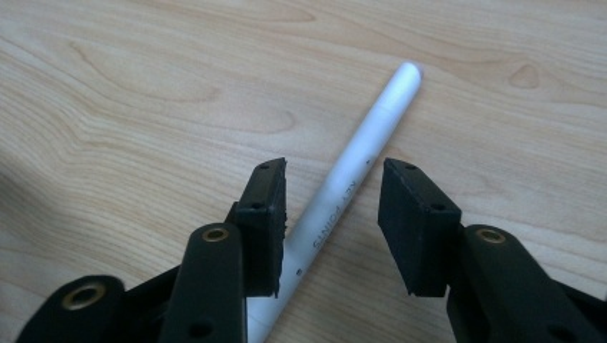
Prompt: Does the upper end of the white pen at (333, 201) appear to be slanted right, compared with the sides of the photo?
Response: Yep

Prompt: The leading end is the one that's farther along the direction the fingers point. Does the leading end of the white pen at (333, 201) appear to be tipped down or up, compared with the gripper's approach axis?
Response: Up

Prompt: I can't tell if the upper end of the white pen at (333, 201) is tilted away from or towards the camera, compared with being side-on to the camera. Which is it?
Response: Away from the camera

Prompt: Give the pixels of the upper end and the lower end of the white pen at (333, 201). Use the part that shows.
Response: (414, 64) and (249, 342)

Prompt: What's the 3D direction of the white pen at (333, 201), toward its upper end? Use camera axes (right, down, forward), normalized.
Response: [0.52, -0.80, 0.30]

